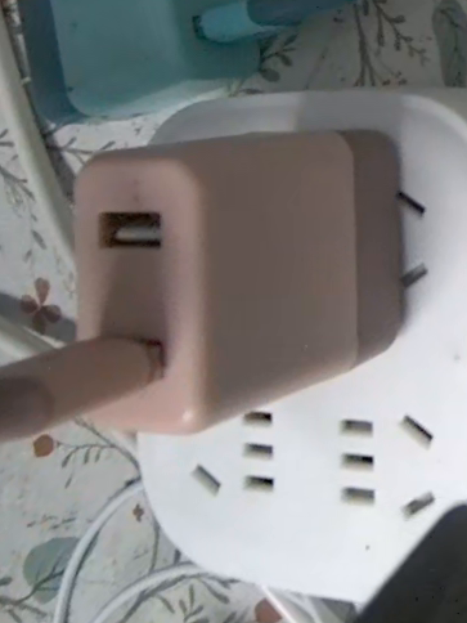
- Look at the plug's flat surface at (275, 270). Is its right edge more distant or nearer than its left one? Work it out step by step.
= Normal (right, down, forward): [0.68, 0.08, -0.73]
Result: More distant
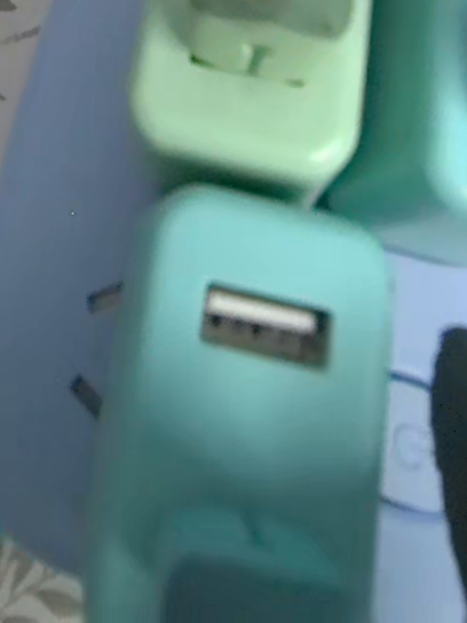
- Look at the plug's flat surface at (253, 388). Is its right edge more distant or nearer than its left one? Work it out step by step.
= Normal (right, down, forward): [0.14, 0.02, -0.99]
Result: More distant
